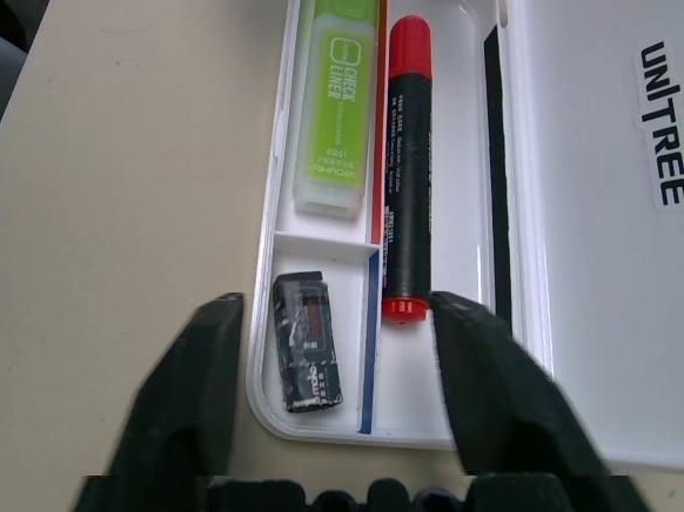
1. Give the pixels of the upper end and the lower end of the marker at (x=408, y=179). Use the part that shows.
(x=412, y=17) and (x=404, y=322)
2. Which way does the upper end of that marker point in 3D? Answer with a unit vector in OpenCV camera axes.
[0.07, -0.93, 0.35]
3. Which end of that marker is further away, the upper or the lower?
The upper end
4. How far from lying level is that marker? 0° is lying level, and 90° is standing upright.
0°
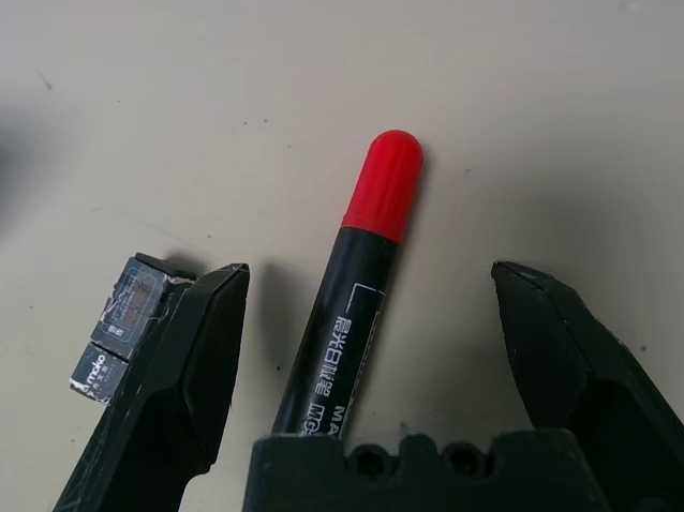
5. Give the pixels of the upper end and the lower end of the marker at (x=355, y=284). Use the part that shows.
(x=402, y=131) and (x=305, y=443)
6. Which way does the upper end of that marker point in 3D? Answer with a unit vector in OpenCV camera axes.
[0.30, -0.94, 0.16]
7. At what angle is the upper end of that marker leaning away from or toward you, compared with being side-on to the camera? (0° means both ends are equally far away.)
Away from me by 7°
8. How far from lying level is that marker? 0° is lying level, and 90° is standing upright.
1°
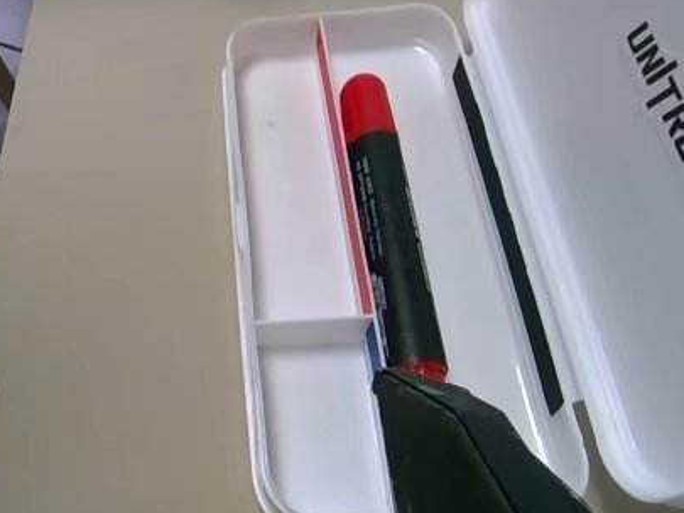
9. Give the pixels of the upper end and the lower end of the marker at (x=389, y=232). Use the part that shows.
(x=357, y=75) and (x=418, y=384)
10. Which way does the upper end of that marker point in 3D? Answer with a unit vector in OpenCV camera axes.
[-0.14, -0.82, 0.55]
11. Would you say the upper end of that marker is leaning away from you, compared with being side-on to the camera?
Yes
